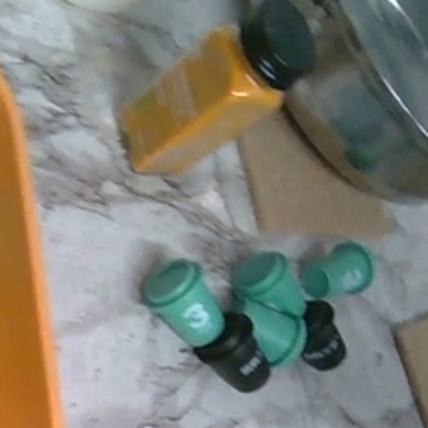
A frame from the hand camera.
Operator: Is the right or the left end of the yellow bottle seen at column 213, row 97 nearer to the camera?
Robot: right
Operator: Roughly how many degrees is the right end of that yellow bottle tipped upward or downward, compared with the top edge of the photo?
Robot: 36° up
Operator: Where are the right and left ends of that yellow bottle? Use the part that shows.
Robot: column 308, row 27 and column 128, row 159
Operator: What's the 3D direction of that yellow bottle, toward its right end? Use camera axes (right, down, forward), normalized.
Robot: x=0.73, y=-0.39, z=-0.56
